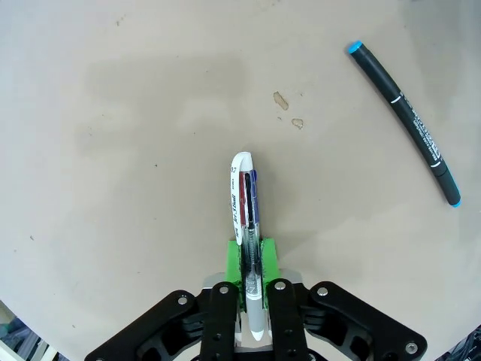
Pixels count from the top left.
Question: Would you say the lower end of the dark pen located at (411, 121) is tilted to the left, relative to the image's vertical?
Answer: Nope.

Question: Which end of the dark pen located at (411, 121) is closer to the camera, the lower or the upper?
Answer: Upper.

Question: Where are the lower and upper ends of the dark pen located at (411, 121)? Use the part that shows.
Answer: (457, 206) and (352, 44)

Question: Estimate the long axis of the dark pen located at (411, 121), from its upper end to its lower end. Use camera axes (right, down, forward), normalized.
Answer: (0.74, 0.63, 0.25)

